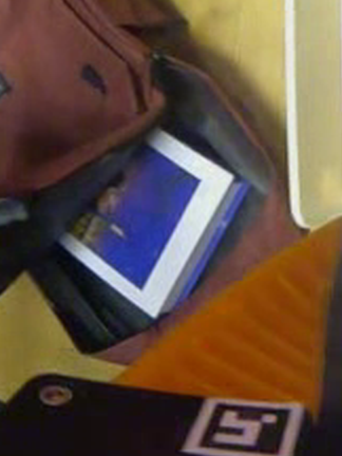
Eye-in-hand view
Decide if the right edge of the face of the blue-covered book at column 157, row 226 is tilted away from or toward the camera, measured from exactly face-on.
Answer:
toward
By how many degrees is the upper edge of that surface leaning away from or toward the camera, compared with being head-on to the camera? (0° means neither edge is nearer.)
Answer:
toward by 5°
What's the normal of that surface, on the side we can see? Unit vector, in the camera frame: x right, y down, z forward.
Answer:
(-0.55, 0.08, -0.83)
